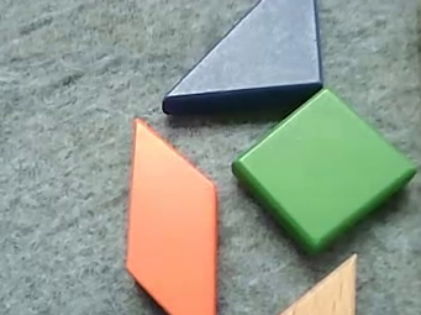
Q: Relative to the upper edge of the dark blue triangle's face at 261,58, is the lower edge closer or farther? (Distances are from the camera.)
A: closer
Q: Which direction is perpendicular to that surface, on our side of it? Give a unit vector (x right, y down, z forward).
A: [-0.06, -0.44, -0.89]
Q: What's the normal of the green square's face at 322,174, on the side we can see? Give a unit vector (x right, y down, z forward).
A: [-0.06, -0.45, -0.89]
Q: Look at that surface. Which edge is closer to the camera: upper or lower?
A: the lower edge
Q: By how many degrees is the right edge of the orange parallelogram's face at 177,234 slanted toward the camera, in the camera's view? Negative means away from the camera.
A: 7
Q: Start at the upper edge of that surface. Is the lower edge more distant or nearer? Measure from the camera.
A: nearer
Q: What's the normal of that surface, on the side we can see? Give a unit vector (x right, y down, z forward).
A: [-0.07, -0.44, -0.89]
